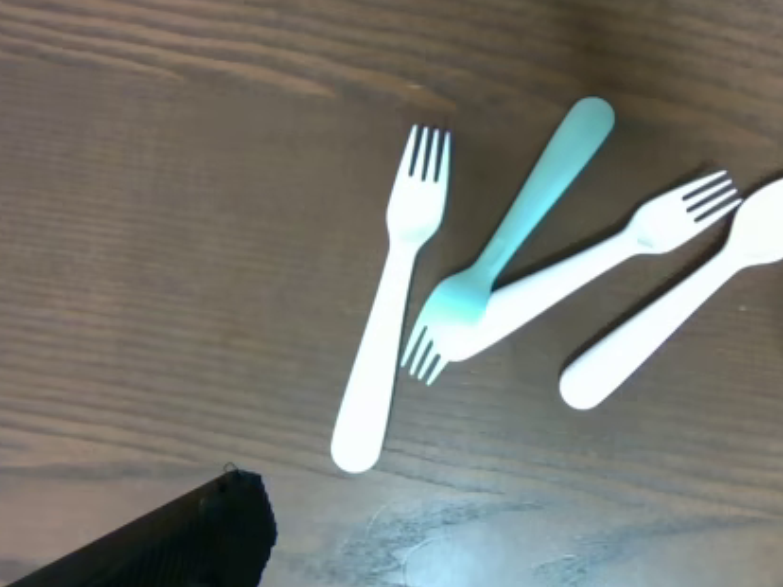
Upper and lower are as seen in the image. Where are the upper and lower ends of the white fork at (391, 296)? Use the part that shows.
(434, 127) and (348, 472)
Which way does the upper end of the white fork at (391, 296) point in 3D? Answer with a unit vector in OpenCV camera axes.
(0.24, -0.97, 0.04)
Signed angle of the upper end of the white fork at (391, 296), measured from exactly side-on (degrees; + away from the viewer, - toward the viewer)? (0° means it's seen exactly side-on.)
2
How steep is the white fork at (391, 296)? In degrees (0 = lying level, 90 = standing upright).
0°.
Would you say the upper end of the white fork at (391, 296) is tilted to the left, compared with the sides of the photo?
Nope.
